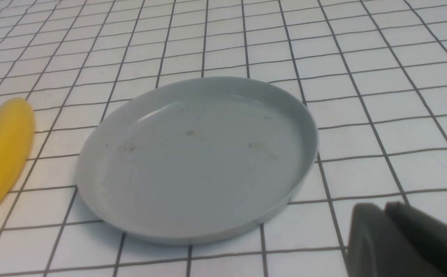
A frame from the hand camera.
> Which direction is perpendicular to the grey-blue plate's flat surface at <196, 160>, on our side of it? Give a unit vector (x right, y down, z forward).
x=-0.11, y=-0.75, z=-0.65
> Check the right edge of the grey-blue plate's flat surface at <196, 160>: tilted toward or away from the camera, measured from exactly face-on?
Toward the camera.
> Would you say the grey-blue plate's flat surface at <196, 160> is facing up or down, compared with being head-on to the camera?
Up.
